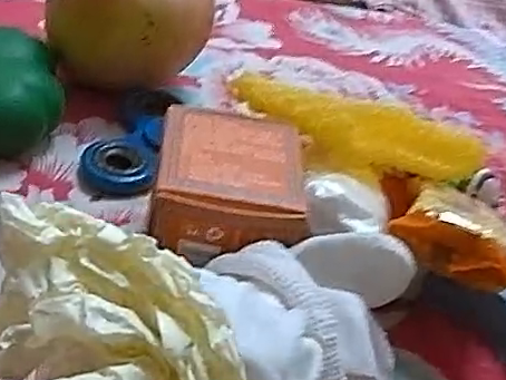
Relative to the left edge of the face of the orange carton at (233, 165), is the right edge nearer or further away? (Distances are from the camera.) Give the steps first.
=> Normal (right, down, forward): (0.23, -0.78, -0.59)
Result: further away
